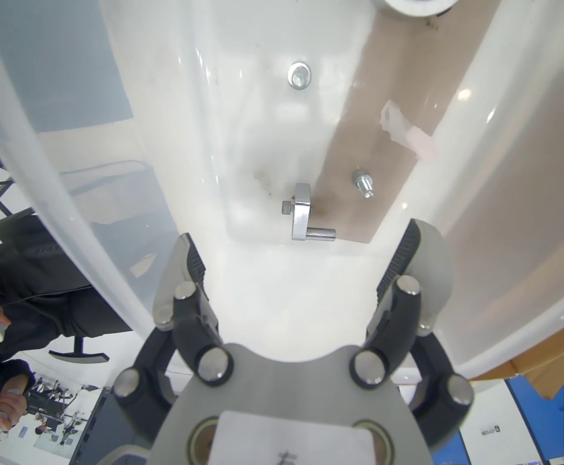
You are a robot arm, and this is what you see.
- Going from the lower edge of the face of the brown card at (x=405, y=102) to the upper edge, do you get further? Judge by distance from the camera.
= no
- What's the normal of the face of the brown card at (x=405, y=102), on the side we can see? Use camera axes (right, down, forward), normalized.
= x=-0.03, y=0.67, z=-0.74
